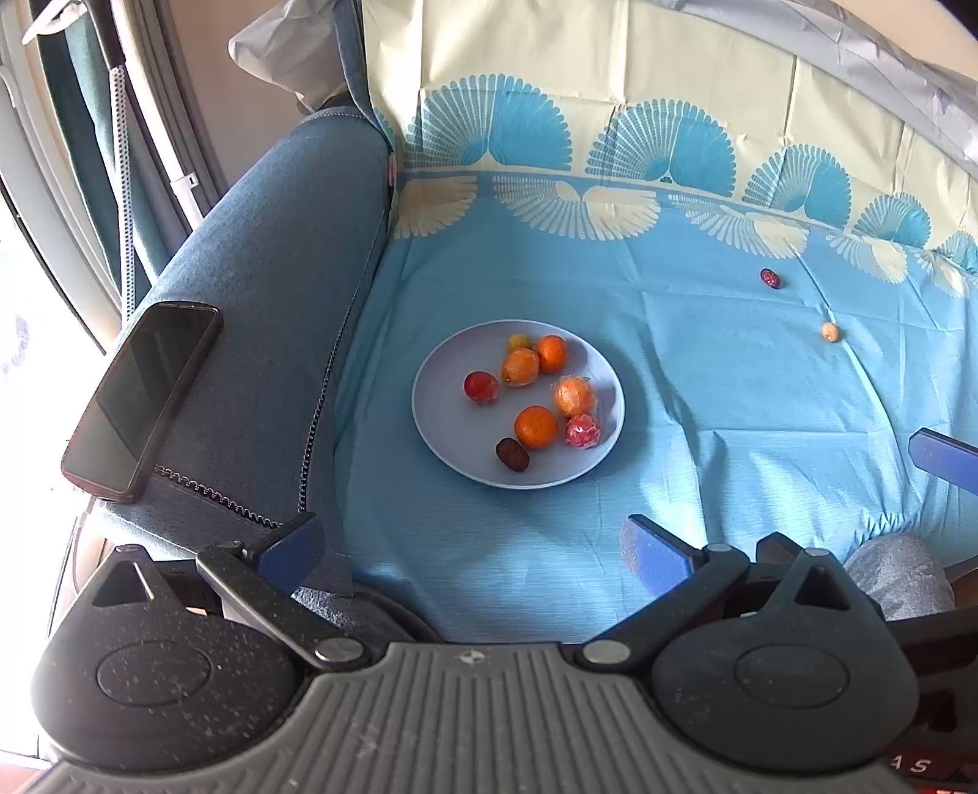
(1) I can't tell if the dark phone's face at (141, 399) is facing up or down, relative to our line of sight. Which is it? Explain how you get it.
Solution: Normal (right, down, forward): [0.18, -0.57, -0.80]
Result: Up.
